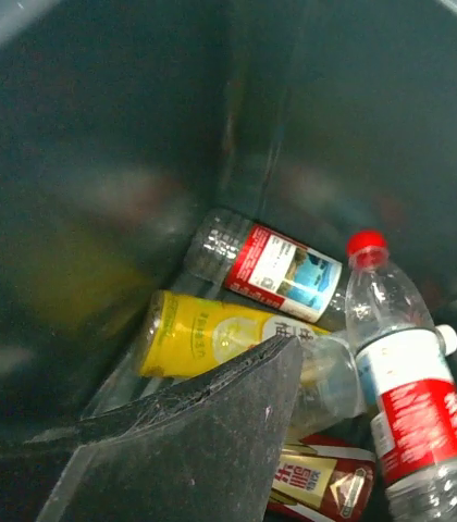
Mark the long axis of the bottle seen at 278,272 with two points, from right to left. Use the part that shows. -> 353,307 and 195,233
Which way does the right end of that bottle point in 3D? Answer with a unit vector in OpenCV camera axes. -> (0.89, 0.45, -0.12)
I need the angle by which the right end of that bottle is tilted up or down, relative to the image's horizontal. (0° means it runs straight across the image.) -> 25° down
